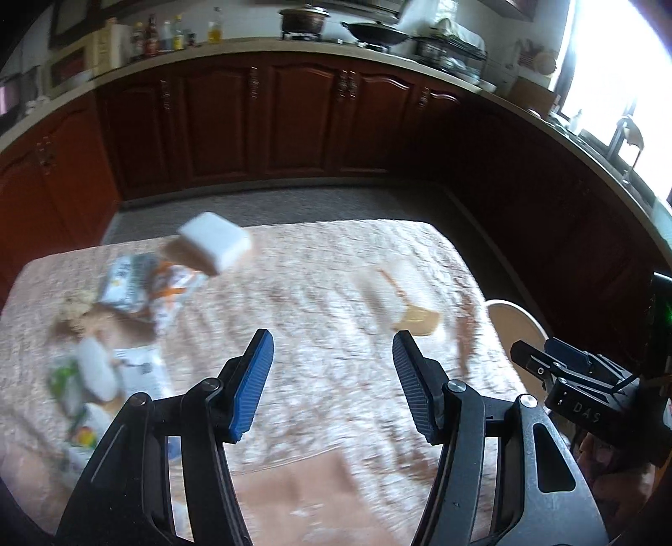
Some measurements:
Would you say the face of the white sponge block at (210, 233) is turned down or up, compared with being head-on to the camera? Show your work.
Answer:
Normal (right, down, forward): [0.18, -0.65, -0.74]
Result: Up.
